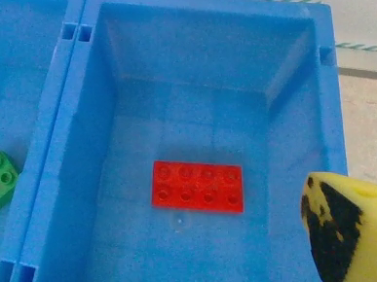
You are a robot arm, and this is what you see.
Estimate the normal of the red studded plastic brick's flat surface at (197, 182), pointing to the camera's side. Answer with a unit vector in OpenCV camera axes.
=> x=0.08, y=-0.22, z=-0.97
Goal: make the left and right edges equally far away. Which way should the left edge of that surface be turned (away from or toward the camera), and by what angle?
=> Turn it 6° away from the camera.
